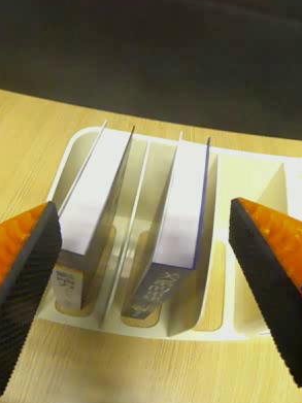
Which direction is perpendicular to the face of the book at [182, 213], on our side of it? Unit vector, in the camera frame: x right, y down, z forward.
[0.14, -0.60, -0.79]
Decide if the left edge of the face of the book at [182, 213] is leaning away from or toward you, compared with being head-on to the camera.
toward
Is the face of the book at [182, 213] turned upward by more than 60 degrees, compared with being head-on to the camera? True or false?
false
